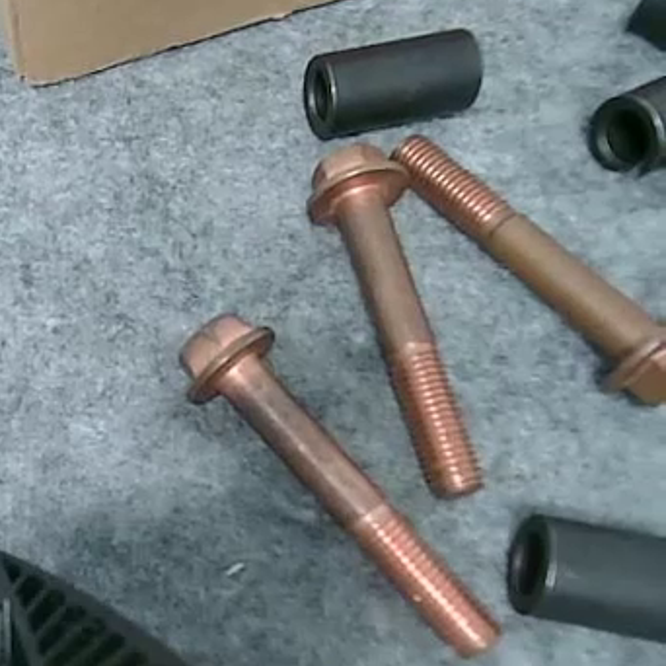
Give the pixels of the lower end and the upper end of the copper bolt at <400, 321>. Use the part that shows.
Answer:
<459, 496> and <342, 148>
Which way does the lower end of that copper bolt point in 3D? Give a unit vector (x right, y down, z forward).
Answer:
(0.27, 0.89, -0.37)
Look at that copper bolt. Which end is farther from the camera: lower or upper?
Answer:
The upper end
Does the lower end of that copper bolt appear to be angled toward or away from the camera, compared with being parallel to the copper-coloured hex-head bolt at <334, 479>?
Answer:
Toward the camera
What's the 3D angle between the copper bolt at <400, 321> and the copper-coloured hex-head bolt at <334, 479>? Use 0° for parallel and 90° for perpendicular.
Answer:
28 deg
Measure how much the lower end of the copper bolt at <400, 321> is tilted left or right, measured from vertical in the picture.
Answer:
Right by 18 deg
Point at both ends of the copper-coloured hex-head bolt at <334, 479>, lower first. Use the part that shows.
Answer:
<488, 649> and <199, 330>
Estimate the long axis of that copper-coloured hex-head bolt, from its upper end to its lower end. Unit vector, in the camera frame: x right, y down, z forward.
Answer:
(0.67, 0.73, -0.16)
